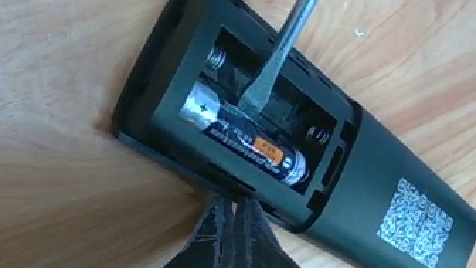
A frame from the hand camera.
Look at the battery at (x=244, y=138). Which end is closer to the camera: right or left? left
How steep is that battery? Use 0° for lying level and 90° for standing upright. 5 degrees
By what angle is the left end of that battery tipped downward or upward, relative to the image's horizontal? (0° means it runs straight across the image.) up by 33 degrees
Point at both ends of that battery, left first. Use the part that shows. (x=185, y=98) and (x=304, y=177)
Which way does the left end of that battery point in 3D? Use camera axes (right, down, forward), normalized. (-0.66, -0.43, -0.61)
